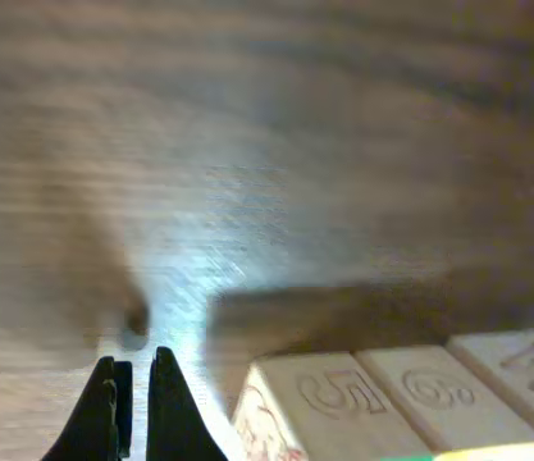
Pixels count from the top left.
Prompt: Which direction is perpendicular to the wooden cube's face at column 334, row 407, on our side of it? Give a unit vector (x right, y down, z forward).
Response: (0.23, -0.86, -0.46)

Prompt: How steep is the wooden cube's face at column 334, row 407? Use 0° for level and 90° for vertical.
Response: 88°

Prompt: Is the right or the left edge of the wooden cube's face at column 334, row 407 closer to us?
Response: the left edge

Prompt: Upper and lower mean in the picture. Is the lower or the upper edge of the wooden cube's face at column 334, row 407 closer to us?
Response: the lower edge

